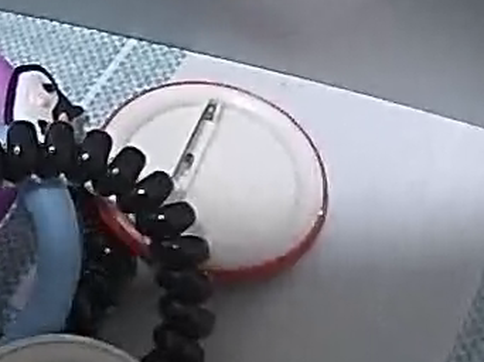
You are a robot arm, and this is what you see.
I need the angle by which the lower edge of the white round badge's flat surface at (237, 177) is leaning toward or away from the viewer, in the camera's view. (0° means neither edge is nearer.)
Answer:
Toward by 34°.
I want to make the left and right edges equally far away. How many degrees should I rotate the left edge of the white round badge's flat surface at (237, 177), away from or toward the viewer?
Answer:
Turn it toward the viewer by 1°.
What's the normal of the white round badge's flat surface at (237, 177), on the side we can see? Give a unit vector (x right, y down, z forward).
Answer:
(-0.01, -0.56, -0.83)
